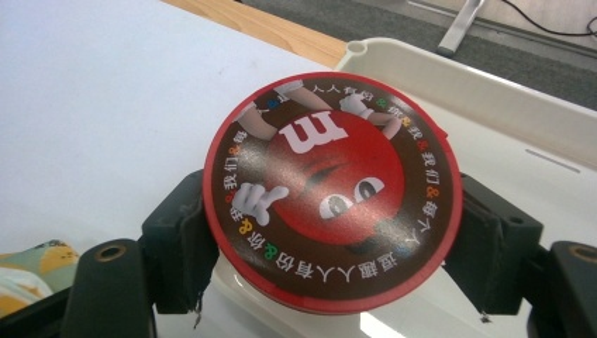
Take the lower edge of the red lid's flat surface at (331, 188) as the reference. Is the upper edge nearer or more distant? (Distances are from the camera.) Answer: more distant
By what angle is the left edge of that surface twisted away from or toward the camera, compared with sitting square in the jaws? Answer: away by 1 degree
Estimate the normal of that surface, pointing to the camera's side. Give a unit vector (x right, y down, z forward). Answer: x=-0.01, y=-0.41, z=-0.91
